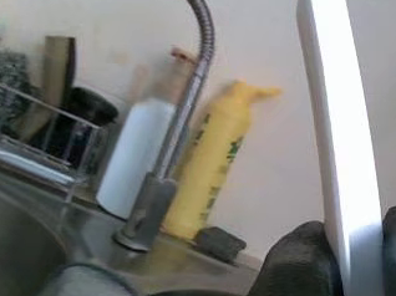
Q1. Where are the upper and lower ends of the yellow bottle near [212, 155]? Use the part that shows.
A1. [248, 74] and [177, 236]

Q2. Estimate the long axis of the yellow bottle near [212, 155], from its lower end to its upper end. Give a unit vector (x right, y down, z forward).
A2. x=0.40, y=-0.92, z=-0.06

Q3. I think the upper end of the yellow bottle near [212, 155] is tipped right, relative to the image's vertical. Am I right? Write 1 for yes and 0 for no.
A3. 1

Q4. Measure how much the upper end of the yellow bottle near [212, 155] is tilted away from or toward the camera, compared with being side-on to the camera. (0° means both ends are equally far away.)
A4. 3 degrees toward

